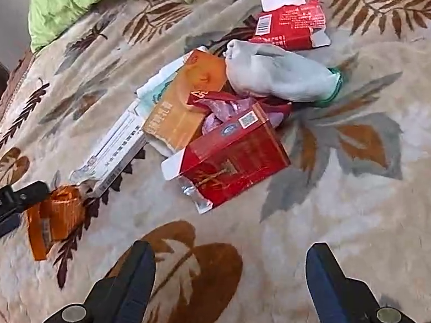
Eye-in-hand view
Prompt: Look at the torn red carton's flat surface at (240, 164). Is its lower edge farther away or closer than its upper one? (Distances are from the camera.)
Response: Farther away.

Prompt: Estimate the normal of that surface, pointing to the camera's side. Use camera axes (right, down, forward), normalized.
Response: (0.23, 0.64, -0.74)

